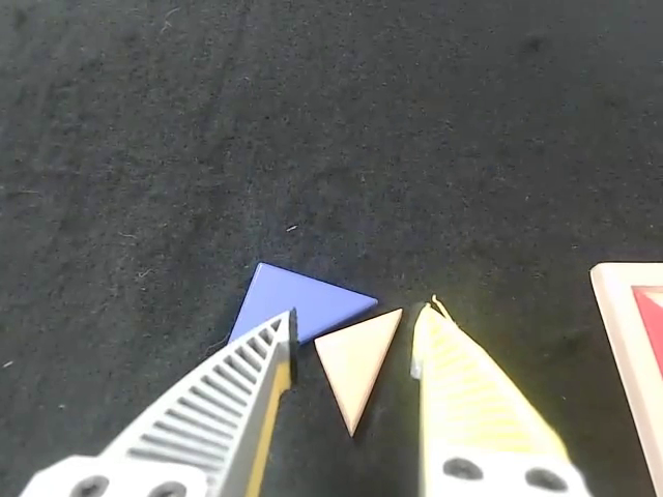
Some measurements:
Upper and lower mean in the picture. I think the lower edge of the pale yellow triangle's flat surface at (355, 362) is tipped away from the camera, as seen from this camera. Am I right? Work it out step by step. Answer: Normal (right, down, forward): [0.07, -0.46, -0.88]
Result: no
